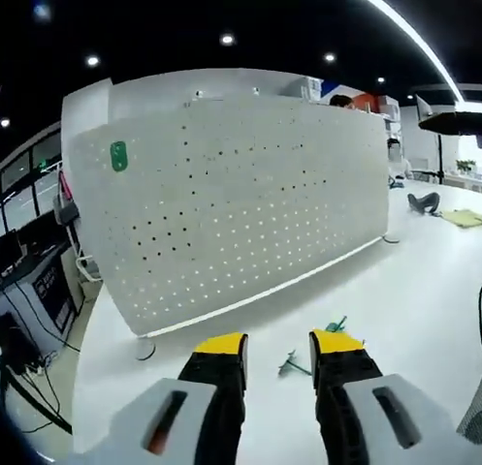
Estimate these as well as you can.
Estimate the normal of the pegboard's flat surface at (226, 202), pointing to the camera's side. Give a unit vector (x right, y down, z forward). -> (0.35, 0.25, -0.90)
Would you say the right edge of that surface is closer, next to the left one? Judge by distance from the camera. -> No
